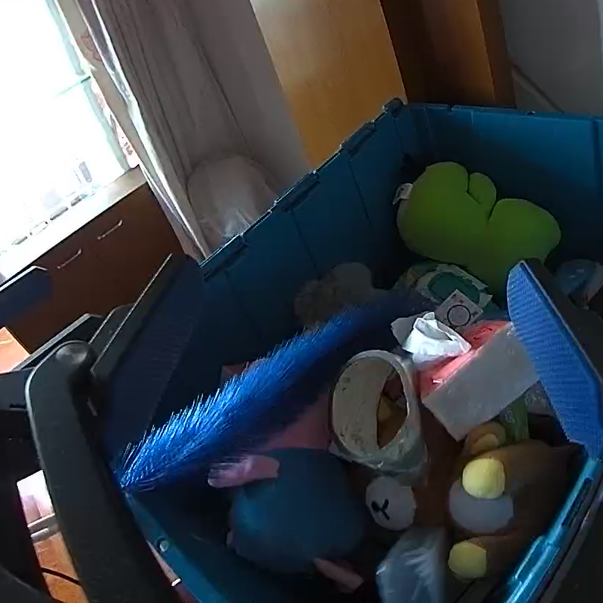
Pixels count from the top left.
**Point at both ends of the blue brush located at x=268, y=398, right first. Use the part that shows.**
x=402, y=288 and x=126, y=493

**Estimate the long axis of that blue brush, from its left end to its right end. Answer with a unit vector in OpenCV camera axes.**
[0.73, -0.53, 0.43]

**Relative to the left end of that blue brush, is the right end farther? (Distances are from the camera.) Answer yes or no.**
Yes.

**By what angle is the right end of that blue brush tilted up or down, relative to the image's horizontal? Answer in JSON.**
{"direction": "up", "degrees": 36}

